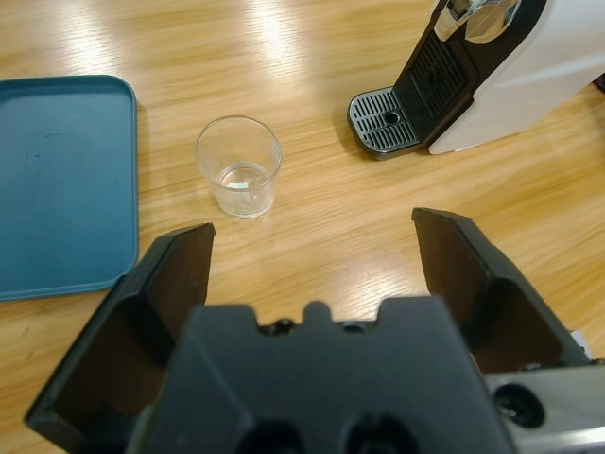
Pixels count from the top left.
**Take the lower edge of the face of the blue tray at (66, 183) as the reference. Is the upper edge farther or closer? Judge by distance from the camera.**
Farther

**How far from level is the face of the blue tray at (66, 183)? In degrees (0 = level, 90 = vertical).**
1 degree

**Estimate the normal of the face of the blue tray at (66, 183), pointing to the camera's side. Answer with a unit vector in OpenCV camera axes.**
(0.14, -0.29, -0.94)

